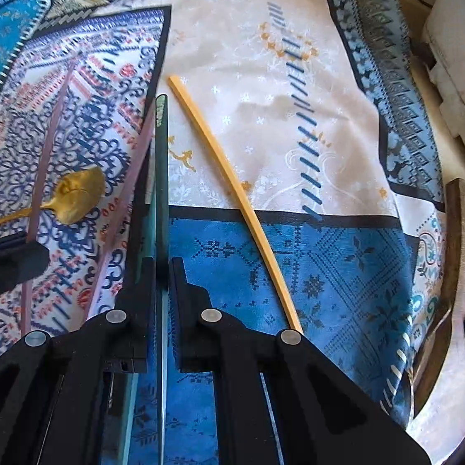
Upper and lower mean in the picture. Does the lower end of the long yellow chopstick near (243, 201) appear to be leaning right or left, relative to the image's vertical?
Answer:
Right
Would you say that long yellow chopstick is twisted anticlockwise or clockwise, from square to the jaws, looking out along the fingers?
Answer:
Anticlockwise
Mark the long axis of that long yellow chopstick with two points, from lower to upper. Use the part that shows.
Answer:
(299, 334) and (170, 75)
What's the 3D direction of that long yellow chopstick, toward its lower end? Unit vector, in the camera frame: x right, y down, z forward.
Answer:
(0.43, 0.90, -0.06)
